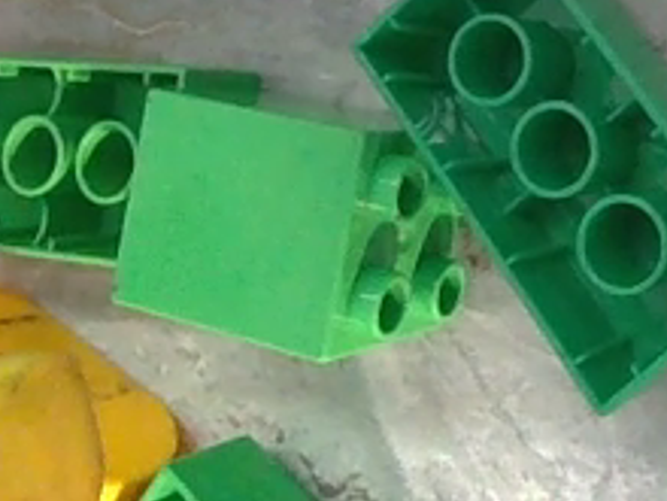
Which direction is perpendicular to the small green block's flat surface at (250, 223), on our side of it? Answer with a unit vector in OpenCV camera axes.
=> (-0.56, 0.09, -0.82)
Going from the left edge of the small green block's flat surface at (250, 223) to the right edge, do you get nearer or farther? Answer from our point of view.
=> Nearer.
